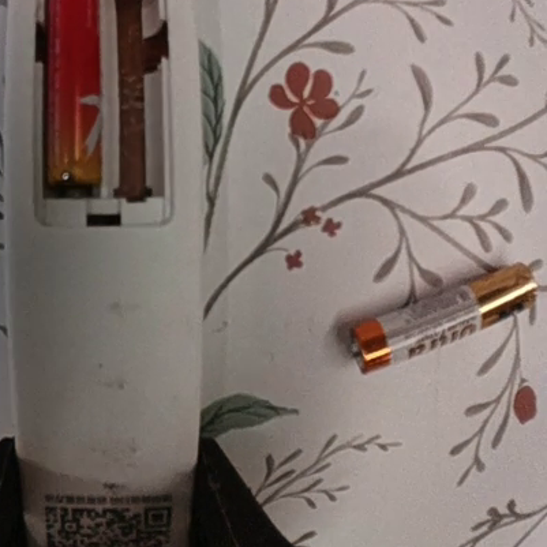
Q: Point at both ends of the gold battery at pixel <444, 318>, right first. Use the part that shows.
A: <534, 277> and <352, 353>
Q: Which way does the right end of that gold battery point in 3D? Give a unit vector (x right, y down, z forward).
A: (0.95, -0.30, 0.06)
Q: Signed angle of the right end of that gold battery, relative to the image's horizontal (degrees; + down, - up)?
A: -23
